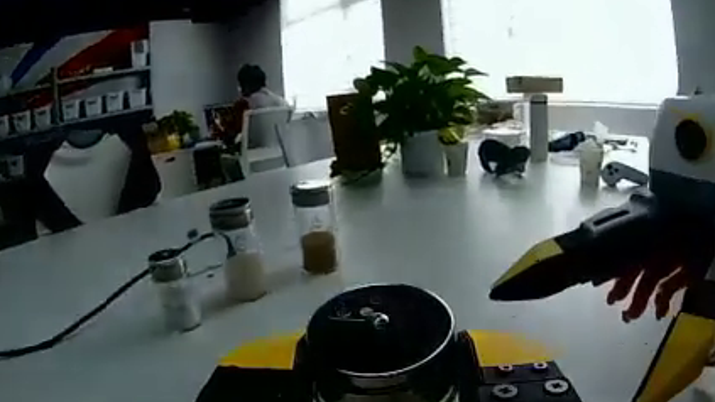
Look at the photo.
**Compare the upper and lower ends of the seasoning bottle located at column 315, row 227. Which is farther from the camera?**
Lower

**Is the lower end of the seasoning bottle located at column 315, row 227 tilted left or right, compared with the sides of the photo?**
Right

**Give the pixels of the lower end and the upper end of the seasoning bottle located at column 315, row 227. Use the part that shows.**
column 323, row 273 and column 309, row 180

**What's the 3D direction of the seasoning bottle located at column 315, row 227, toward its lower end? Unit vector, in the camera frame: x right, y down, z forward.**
x=0.10, y=0.95, z=0.28

